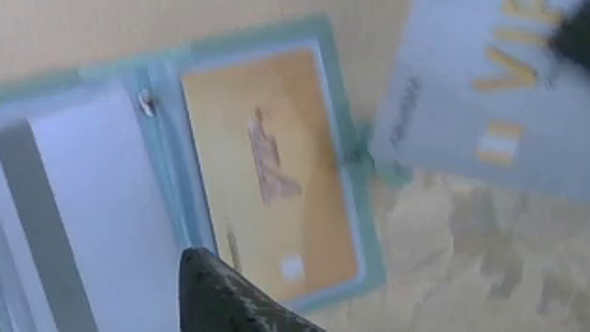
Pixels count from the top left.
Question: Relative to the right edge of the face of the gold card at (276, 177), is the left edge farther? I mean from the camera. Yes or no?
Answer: no

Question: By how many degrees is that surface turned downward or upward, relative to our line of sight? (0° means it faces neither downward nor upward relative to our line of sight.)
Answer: 0°

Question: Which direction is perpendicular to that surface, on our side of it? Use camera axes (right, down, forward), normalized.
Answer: [0.57, -0.02, -0.82]

